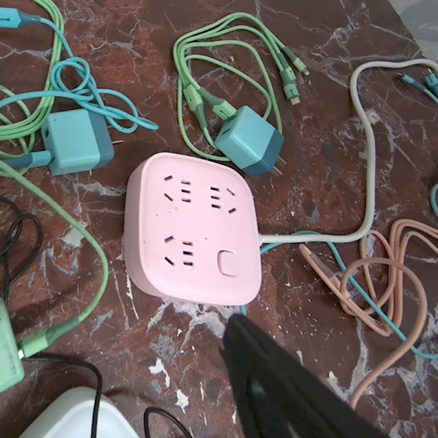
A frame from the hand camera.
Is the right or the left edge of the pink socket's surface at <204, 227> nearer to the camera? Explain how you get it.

Normal (right, down, forward): (0.62, -0.22, -0.76)
Result: the left edge

